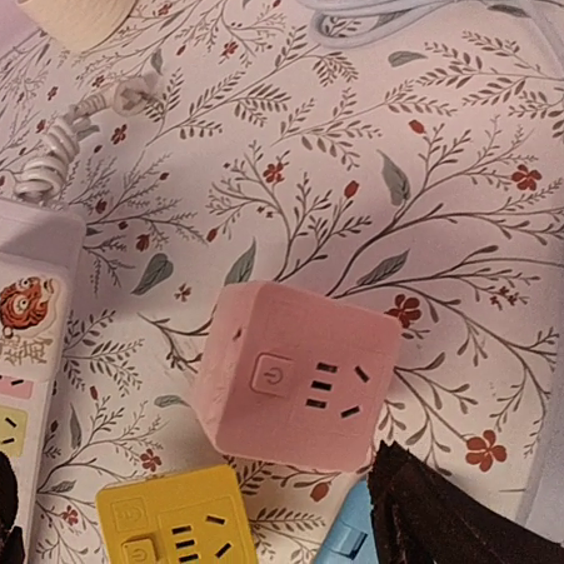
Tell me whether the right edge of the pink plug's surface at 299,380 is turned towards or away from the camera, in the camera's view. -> away
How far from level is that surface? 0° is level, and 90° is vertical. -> 38°
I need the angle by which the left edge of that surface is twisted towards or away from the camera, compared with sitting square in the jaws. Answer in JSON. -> {"direction": "towards", "degrees": 3}
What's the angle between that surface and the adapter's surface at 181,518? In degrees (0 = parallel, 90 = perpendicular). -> 25°
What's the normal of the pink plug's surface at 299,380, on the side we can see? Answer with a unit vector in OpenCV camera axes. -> x=0.26, y=0.00, z=-0.97
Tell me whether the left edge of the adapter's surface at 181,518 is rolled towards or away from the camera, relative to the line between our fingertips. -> towards
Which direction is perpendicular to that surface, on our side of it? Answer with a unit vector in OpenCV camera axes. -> x=0.33, y=-0.41, z=-0.85
